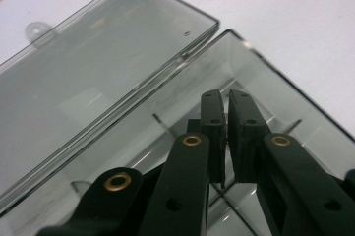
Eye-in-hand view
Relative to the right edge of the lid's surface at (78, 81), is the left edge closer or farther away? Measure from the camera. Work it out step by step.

Normal (right, down, forward): (-0.20, -0.29, -0.94)
Result: Farther away

